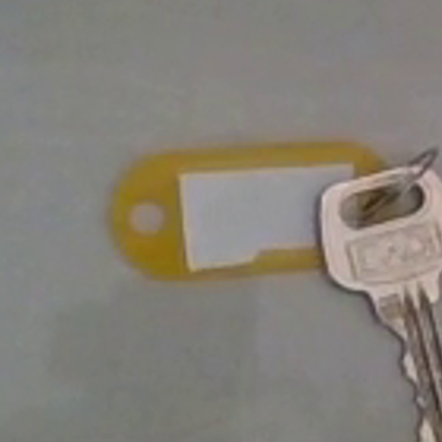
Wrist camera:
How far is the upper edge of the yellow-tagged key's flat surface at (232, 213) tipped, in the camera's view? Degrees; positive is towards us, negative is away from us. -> -3
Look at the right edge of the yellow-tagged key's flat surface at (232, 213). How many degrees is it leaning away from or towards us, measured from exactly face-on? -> Away by 4 degrees.
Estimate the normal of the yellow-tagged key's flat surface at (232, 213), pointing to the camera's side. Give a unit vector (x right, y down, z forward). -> [0.05, -0.05, -1.00]
